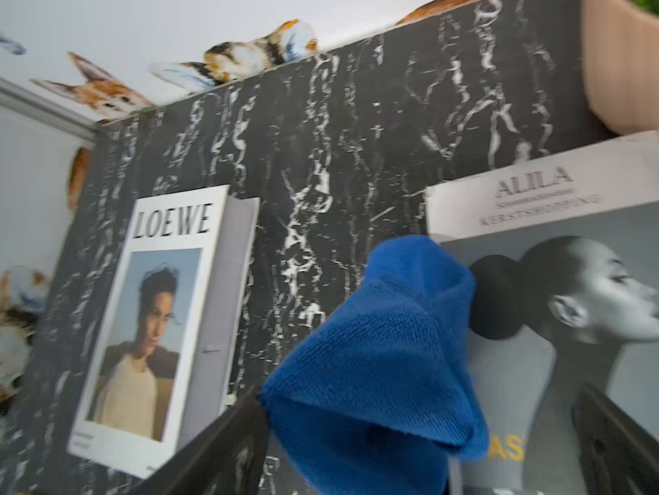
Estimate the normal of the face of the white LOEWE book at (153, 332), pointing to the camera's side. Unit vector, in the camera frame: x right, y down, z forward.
[-0.59, -0.20, -0.78]
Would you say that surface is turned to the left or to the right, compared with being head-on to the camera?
left
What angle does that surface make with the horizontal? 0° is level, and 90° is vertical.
1 deg
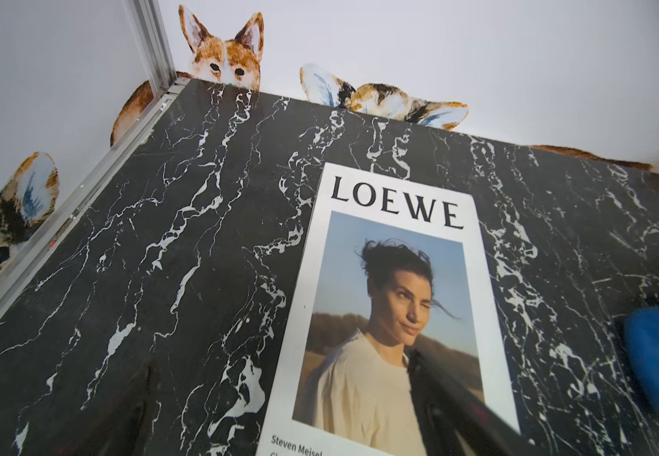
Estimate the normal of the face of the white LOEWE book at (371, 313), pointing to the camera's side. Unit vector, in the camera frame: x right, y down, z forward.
[0.19, -0.55, -0.81]
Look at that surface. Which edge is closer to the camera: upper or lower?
lower
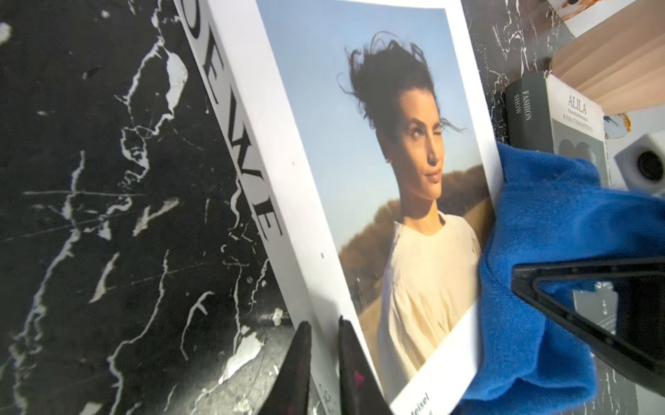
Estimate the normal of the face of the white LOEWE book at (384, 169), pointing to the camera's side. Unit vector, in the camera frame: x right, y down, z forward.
[0.53, -0.05, -0.85]
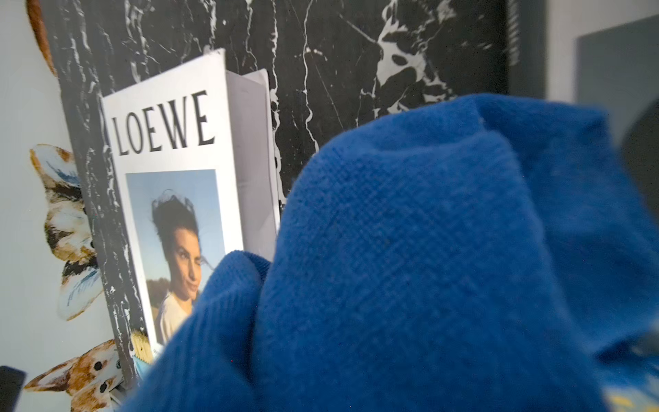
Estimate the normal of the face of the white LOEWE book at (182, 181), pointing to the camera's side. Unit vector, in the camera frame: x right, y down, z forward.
[-0.43, 0.22, -0.88]
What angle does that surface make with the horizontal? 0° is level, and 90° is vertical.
2 deg
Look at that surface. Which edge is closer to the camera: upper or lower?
upper
